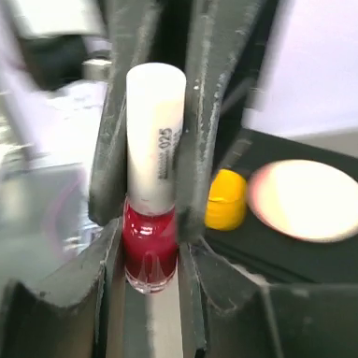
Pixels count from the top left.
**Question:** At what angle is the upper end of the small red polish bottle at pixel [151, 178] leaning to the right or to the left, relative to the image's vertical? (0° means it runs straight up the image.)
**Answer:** right by 1°

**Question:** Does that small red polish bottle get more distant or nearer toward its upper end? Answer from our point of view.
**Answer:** nearer

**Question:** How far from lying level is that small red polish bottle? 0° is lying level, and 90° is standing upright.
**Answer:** 80°

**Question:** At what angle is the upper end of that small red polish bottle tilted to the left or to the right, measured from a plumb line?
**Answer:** right by 10°

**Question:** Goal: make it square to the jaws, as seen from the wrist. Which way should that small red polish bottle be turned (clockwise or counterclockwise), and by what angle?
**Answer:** turn it CCW by 2°

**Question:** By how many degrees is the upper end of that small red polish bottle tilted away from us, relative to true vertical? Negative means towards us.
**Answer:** -2

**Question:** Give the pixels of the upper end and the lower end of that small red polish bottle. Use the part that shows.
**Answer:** [154, 62] and [149, 293]

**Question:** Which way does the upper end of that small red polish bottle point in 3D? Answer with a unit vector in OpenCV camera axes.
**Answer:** [0.07, -0.73, -0.68]

